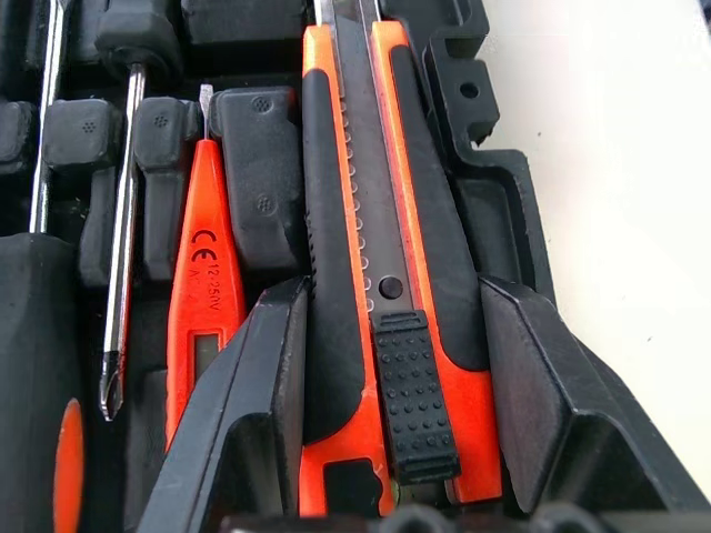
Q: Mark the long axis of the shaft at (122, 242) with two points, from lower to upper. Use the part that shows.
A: (110, 420) and (136, 63)
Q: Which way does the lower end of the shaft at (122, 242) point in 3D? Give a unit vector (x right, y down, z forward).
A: x=0.08, y=0.96, z=-0.28
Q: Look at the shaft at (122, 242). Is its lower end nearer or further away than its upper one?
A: nearer
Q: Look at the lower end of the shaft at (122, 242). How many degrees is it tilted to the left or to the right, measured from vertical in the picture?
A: left by 4°
